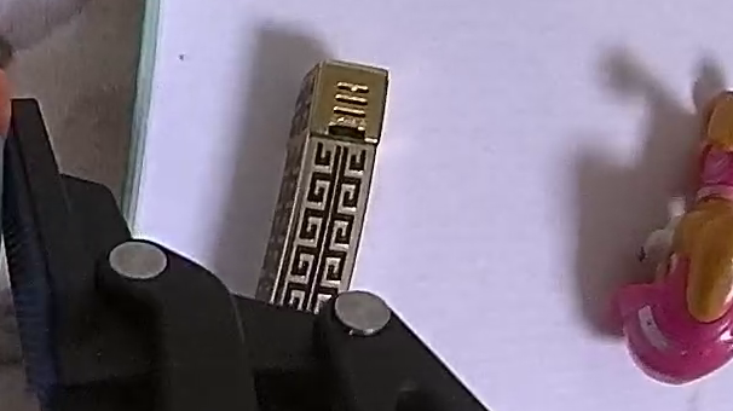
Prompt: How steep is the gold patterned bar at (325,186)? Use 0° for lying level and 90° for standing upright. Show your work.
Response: Ends: upper (343,61); lower (298,309)
Axis, lower to upper (right, down, forward): (0.14, -0.99, 0.08)
Up: (0.33, -0.03, -0.94)
Result: 0 degrees

